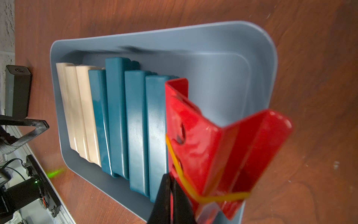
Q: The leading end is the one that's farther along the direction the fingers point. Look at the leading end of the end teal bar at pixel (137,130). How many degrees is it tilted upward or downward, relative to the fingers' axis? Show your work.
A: Ends: upper (135,70); lower (139,198)
Axis, lower to upper (right, down, forward): [0.04, -0.98, -0.21]
Fingers: [-0.02, -0.45, 0.89]
Result: 75 degrees up.
